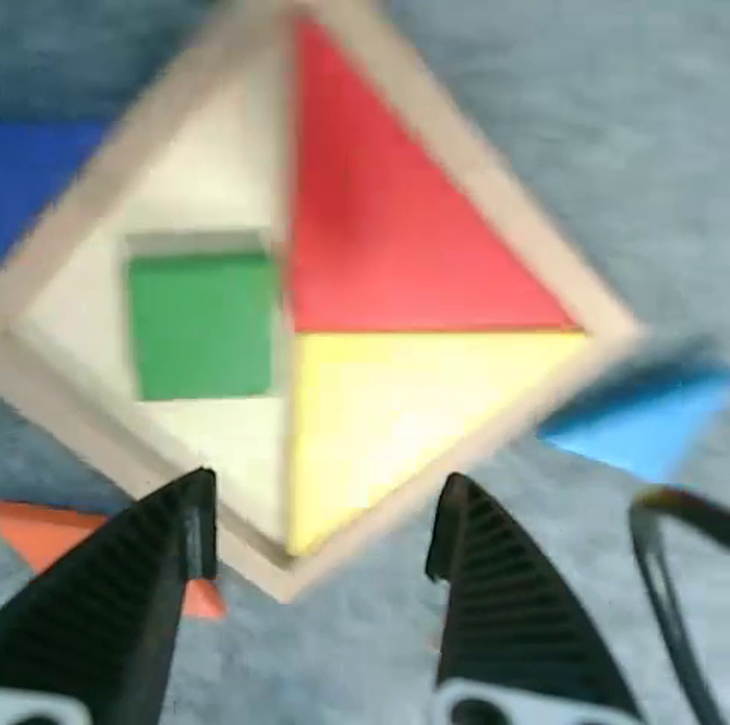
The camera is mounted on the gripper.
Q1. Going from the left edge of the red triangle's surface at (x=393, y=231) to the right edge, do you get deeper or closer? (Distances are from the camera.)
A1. deeper

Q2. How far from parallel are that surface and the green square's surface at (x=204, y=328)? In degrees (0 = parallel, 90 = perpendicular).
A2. 1°

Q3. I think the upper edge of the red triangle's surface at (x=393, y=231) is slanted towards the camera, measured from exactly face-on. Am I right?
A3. yes

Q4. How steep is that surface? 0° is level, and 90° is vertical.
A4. 3°

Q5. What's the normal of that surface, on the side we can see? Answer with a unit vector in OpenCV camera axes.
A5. (0.11, 0.39, -0.91)

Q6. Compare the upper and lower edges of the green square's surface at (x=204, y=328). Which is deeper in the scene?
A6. lower

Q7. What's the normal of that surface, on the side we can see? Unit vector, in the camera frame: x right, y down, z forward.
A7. (0.11, 0.40, -0.91)

